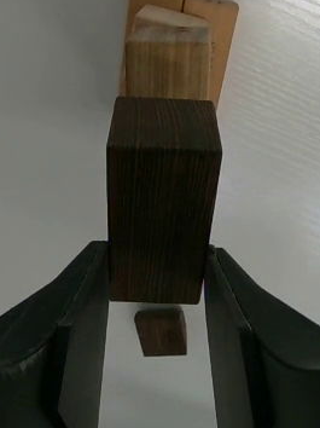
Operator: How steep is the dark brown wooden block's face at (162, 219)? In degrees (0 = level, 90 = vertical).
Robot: 8°.
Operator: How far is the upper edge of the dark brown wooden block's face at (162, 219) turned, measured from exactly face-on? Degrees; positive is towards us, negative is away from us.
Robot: 39
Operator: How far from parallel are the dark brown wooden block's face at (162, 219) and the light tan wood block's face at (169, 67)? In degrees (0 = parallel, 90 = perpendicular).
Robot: 5°.
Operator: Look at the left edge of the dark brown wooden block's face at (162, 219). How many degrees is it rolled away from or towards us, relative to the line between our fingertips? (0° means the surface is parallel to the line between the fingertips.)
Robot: 1° away.
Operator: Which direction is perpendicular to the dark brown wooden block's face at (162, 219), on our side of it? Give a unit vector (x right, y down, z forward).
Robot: x=-0.02, y=0.62, z=-0.79
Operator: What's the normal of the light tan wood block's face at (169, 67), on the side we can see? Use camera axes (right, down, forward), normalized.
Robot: x=-0.01, y=0.54, z=-0.84
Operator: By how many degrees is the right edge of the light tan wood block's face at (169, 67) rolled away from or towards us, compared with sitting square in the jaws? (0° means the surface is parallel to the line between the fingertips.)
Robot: 1° towards.
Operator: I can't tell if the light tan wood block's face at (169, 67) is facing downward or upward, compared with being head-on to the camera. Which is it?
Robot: Down.
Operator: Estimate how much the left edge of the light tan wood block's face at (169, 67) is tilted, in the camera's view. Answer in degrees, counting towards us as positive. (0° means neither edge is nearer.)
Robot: 0
